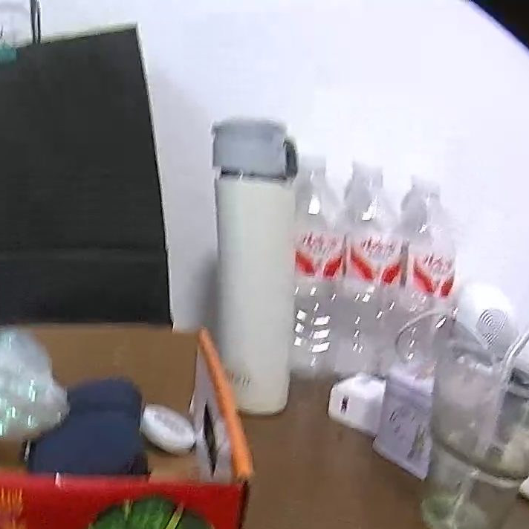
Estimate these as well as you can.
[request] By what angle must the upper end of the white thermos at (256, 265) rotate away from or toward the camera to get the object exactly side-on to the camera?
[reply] Turn it 7 degrees away from the camera.
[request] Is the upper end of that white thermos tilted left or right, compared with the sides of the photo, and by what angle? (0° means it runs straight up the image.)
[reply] 1 degree left.
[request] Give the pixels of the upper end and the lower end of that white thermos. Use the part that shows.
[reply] (246, 118) and (251, 414)
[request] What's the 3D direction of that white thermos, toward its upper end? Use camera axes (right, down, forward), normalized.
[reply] x=0.05, y=-0.99, z=-0.11
